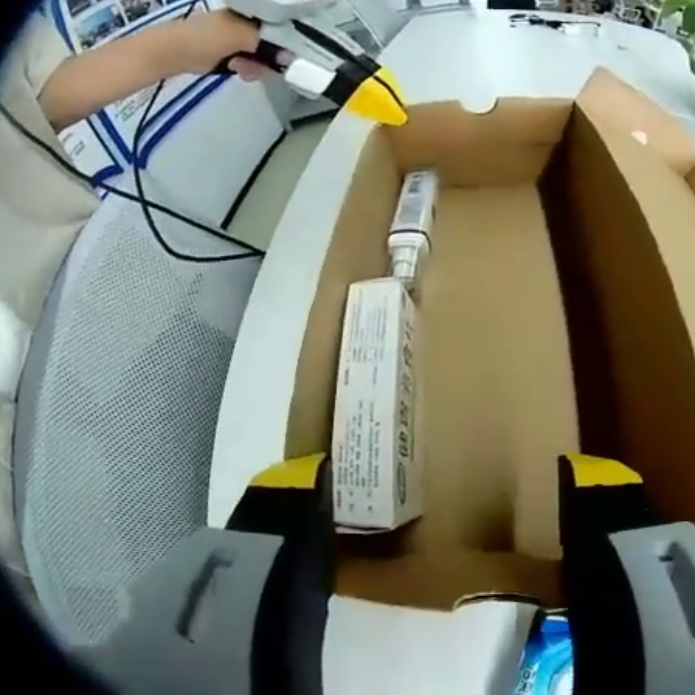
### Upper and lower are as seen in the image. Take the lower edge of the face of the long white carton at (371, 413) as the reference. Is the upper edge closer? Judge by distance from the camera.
no

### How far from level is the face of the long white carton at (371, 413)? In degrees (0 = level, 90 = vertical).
1°

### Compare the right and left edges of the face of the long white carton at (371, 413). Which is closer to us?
the right edge

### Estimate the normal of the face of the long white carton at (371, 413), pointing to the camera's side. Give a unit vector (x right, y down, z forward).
x=-0.36, y=-0.40, z=-0.84

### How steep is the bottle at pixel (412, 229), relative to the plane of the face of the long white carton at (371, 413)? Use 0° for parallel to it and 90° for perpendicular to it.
4°

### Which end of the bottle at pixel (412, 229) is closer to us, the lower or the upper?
the lower end

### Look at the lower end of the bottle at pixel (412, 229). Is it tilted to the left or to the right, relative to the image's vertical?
to the left

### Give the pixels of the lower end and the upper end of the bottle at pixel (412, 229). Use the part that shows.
(400, 290) and (425, 169)

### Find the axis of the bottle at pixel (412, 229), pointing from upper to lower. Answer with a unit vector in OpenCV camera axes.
x=-0.21, y=0.94, z=-0.27

